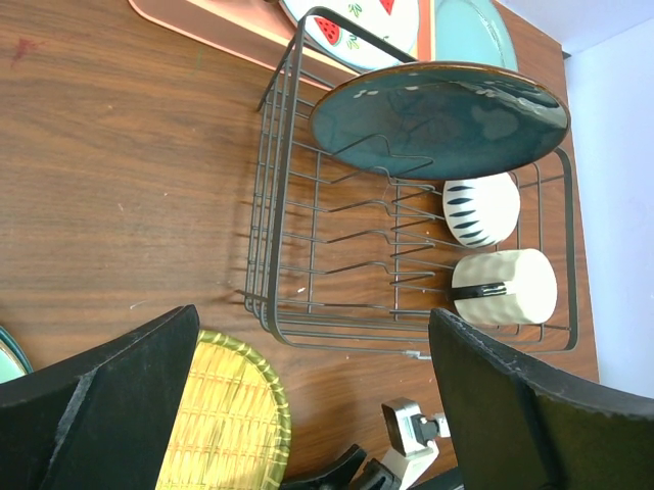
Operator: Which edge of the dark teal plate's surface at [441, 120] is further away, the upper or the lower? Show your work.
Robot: Normal (right, down, forward): [-0.10, 0.98, -0.15]
Result: Lower
